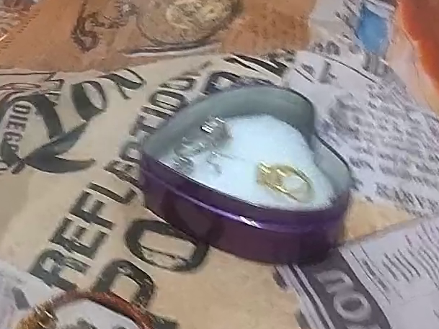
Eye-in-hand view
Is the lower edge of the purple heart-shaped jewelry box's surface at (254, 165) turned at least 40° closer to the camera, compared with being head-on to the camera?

yes

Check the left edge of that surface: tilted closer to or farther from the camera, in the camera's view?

closer

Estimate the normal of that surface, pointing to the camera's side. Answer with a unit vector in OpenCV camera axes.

(0.10, -0.79, -0.61)

